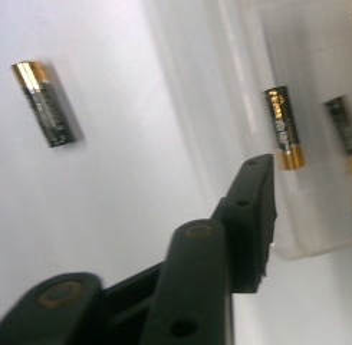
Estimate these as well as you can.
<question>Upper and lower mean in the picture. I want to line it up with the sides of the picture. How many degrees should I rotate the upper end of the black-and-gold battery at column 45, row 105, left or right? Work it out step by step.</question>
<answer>Ends: upper column 25, row 61; lower column 62, row 144
Result: turn it right by 24°</answer>
